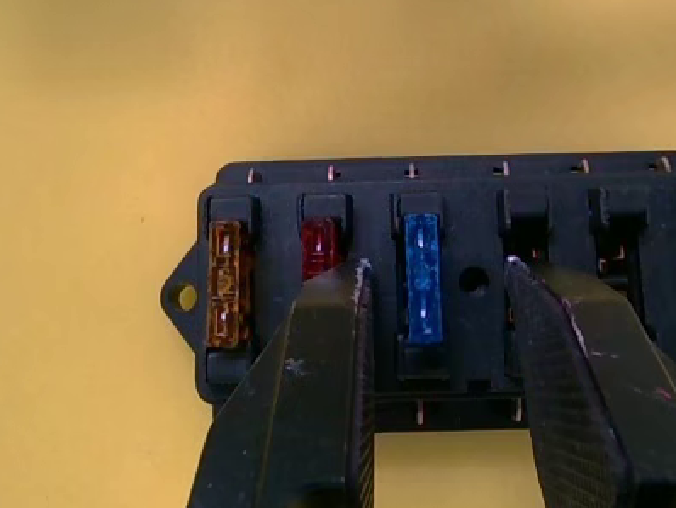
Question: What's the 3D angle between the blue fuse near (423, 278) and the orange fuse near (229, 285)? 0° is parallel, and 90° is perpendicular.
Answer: 7°

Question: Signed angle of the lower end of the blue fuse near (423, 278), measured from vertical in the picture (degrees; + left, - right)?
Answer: -4

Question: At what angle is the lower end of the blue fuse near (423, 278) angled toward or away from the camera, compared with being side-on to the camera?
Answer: 11° toward the camera

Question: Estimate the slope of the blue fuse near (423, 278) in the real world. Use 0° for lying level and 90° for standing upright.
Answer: 4°

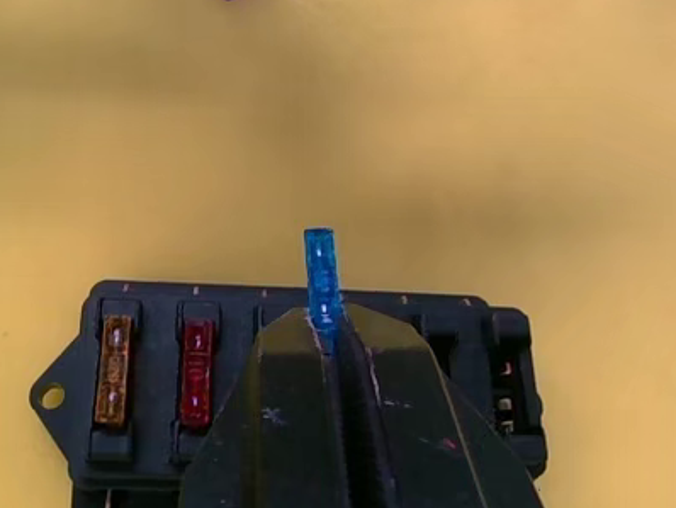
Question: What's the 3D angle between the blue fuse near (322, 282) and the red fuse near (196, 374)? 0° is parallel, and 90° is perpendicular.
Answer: 26°

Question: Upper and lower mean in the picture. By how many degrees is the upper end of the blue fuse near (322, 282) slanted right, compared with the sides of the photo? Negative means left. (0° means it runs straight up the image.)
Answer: -6

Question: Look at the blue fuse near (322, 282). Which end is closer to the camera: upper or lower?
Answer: the lower end

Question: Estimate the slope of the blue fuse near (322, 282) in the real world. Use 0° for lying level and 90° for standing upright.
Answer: 26°

